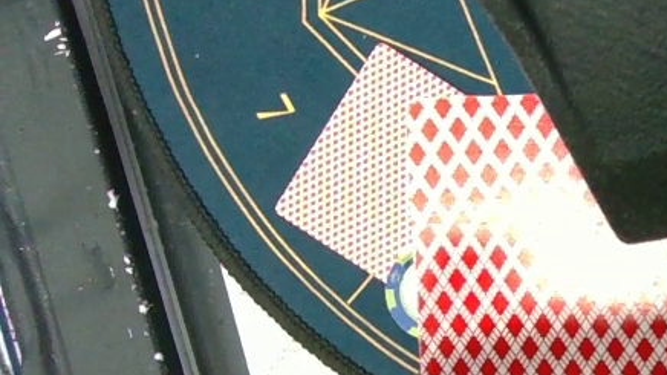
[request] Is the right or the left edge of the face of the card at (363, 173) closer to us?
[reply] Right
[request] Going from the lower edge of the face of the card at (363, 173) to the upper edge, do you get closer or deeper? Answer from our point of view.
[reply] Deeper
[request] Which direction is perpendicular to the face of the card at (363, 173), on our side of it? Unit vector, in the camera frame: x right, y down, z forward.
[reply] x=-0.45, y=-0.11, z=-0.89
